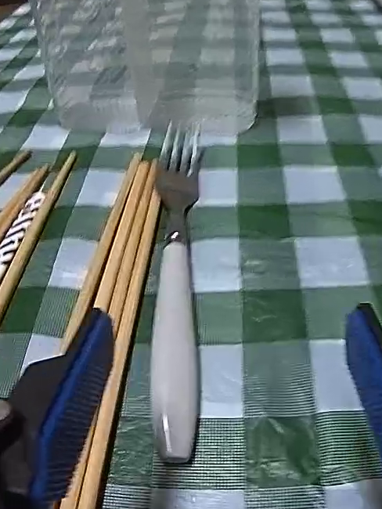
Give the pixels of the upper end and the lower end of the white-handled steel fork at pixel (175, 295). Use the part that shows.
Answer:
(180, 126) and (174, 462)
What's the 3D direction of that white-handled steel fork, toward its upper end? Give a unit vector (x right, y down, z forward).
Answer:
[-0.01, -0.70, 0.71]
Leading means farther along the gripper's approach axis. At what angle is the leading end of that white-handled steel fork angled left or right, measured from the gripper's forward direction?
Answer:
Left by 4 degrees
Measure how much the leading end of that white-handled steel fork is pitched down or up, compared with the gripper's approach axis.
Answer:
Up by 23 degrees
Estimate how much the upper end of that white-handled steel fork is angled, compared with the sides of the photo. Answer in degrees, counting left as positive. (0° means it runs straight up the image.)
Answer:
-1
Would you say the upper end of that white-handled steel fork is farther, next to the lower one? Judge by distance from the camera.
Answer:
Yes
